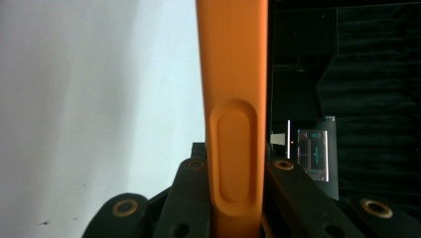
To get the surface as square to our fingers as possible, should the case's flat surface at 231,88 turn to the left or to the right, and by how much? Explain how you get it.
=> Normal (right, down, forward): x=-0.04, y=0.41, z=-0.91
Fingers: x=-0.01, y=-0.31, z=0.95
Result: turn it right by 2 degrees
